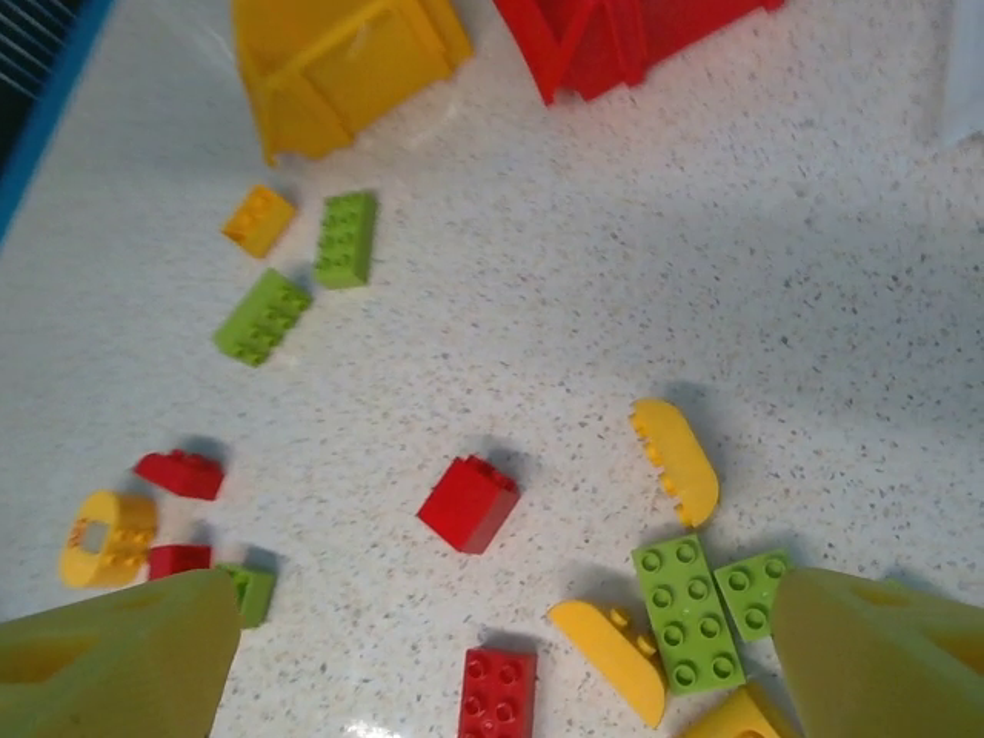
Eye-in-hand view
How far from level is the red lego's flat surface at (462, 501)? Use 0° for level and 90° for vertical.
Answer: 1°.
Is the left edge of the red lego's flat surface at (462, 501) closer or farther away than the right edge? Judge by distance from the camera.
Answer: Farther away.
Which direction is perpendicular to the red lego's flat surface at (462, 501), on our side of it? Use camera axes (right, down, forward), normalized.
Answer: x=-0.37, y=-0.30, z=-0.88
